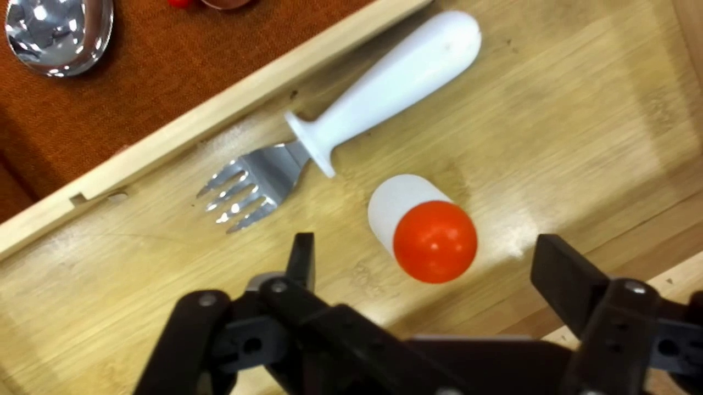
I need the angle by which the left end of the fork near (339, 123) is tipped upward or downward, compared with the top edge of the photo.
36 degrees downward
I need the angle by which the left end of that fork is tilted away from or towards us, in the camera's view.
7 degrees away from us
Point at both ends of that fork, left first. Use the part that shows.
(211, 216) and (476, 22)
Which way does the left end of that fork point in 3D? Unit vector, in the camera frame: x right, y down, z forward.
(-0.81, 0.55, 0.19)
